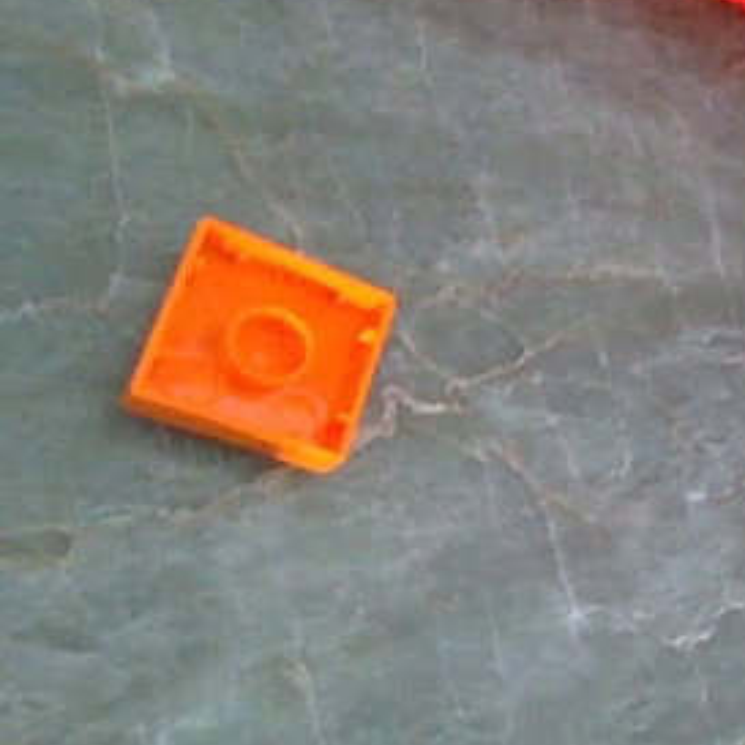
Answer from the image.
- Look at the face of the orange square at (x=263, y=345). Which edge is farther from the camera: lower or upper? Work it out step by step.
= Normal (right, down, forward): x=0.30, y=-0.18, z=-0.94
Result: Upper.
